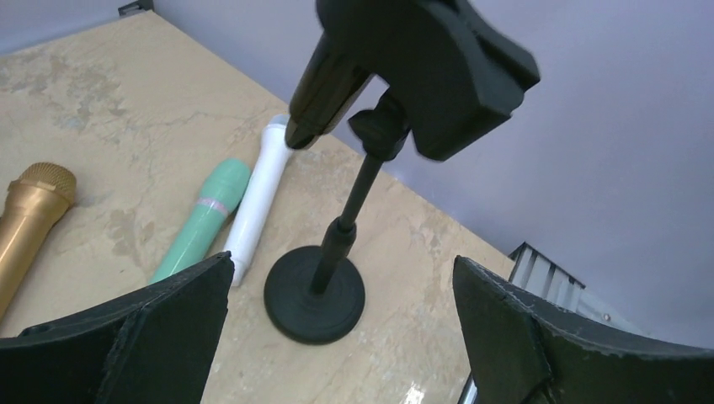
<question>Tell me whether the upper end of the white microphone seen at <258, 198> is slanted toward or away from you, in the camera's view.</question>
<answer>Away.</answer>
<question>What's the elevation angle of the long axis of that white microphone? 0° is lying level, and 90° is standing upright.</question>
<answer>4 degrees.</answer>
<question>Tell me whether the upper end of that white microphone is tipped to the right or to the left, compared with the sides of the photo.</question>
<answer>Right.</answer>
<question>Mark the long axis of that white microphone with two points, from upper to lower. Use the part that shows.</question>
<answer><286, 114> and <229, 284></answer>
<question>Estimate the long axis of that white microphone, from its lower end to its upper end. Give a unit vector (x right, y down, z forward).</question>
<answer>[0.13, -0.83, 0.54]</answer>
